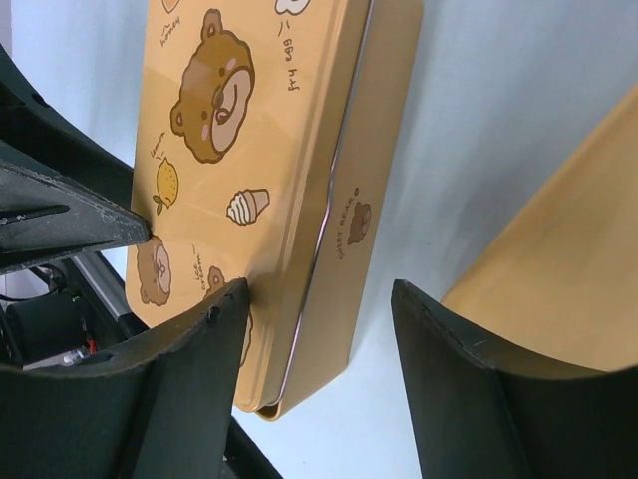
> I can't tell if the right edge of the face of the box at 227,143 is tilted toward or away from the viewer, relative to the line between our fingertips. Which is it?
Toward.
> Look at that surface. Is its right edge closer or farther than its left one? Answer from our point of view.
Closer.
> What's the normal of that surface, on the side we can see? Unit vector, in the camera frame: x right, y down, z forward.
(-0.62, 0.10, -0.78)
